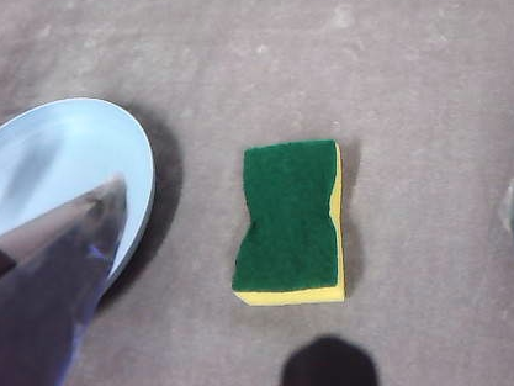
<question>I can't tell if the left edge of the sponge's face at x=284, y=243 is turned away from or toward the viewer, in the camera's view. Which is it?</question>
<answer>Away.</answer>
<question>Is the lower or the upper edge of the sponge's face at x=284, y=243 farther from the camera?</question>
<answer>Upper.</answer>
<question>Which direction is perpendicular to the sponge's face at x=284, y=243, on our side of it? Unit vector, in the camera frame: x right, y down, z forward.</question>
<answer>[-0.31, -0.36, -0.88]</answer>
